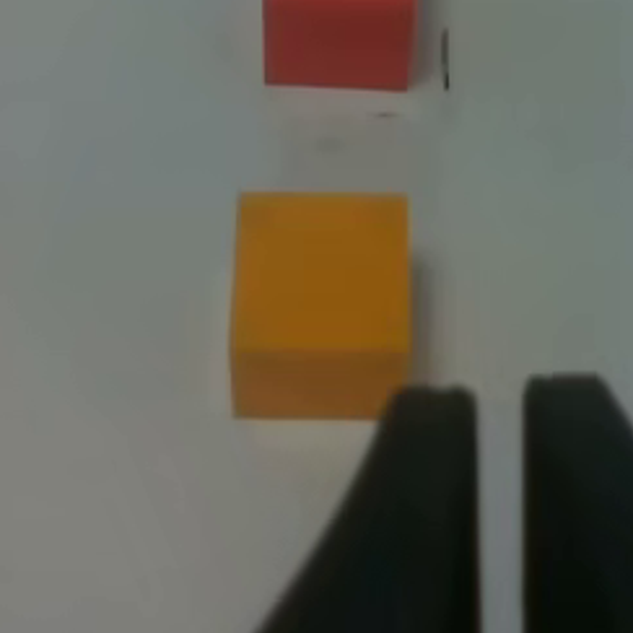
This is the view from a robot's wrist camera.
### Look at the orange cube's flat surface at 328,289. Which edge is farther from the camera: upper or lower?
Upper

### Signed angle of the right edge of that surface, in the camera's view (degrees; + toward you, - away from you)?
-2

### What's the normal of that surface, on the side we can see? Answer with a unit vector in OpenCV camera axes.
x=0.02, y=-0.46, z=-0.89

